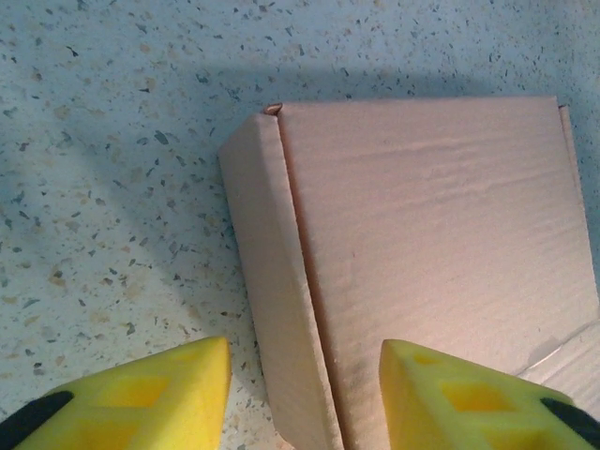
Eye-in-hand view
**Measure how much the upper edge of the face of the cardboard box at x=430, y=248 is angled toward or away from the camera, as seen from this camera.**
4° away from the camera

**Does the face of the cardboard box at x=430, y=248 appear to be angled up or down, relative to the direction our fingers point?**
up

